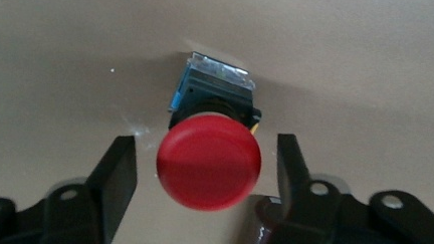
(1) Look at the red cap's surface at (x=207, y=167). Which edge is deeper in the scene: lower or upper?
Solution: Lower
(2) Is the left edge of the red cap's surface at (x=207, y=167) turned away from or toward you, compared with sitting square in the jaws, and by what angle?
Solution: Toward by 1 degree
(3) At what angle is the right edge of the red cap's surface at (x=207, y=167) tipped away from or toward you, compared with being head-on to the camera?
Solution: Toward by 2 degrees
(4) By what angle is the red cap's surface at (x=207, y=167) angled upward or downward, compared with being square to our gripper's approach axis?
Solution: Down by 4 degrees
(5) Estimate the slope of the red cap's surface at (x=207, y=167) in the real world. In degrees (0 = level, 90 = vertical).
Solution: 3 degrees
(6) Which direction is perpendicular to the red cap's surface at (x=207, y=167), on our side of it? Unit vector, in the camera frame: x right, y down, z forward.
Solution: (-0.02, 0.43, -0.90)
